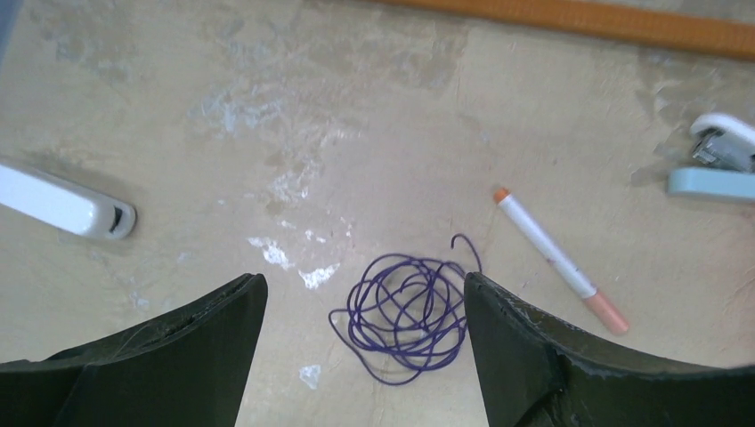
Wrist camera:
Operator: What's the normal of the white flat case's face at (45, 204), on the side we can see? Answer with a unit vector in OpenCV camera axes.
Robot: x=-0.12, y=-0.10, z=-0.99
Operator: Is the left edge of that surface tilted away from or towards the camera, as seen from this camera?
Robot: away
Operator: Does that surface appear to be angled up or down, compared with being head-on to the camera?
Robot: up
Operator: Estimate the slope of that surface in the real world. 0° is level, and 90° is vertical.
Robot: 1 degree
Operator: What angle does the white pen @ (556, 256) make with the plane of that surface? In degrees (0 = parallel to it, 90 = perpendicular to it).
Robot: 1 degree
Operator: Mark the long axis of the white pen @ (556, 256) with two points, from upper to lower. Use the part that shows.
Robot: (497, 190) and (624, 333)
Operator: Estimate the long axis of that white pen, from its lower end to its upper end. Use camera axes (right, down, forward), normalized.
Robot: x=-0.63, y=-0.76, z=0.17
